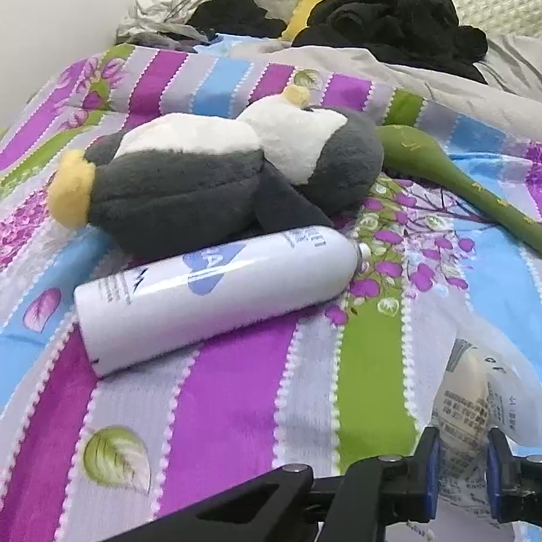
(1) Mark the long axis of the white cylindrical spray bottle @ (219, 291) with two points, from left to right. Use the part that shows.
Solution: (82, 341) and (361, 250)
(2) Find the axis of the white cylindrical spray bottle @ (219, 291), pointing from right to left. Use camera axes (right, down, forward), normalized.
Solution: [-0.89, 0.24, -0.38]
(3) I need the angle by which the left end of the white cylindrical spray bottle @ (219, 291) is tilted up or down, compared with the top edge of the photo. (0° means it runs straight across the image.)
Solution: 18 deg down
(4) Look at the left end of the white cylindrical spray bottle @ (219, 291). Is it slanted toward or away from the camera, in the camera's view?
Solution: toward
